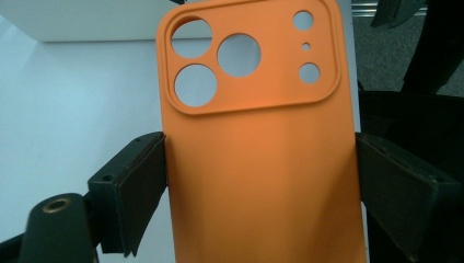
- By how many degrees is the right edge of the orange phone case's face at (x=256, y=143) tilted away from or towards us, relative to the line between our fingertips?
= towards by 4°
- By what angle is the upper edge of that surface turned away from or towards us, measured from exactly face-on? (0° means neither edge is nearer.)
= towards by 3°
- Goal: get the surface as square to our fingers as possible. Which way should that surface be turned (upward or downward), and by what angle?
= turn it down by 17°
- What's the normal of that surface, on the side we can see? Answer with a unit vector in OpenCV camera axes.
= (-0.07, 0.01, -1.00)
